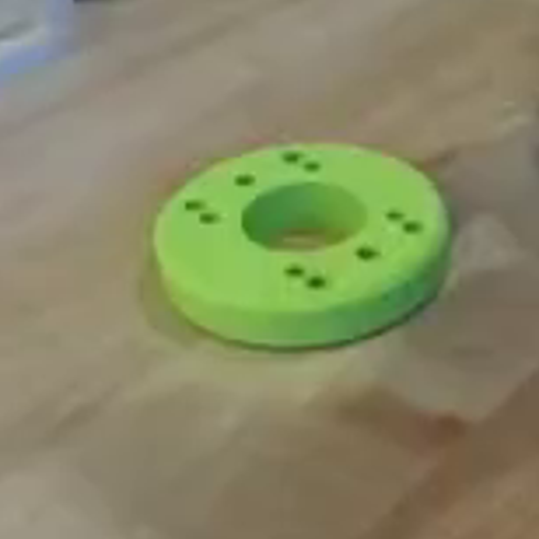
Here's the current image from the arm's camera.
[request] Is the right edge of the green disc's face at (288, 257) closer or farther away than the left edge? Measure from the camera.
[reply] closer
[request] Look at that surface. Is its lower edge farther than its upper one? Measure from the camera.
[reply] no
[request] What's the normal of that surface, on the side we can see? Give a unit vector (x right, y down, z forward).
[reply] (-0.11, -0.76, -0.64)
